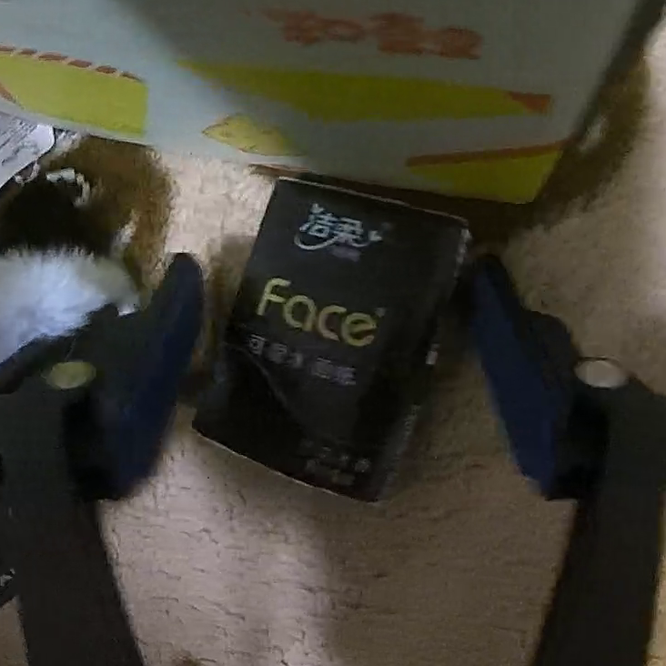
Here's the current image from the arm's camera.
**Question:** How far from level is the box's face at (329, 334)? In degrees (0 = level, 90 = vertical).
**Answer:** 2°

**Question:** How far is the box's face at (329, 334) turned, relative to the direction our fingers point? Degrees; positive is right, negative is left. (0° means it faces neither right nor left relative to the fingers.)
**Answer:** -18

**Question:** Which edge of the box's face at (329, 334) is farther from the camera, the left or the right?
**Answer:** The left edge

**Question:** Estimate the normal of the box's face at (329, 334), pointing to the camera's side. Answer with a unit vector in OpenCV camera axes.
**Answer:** (-0.24, -0.06, -0.97)

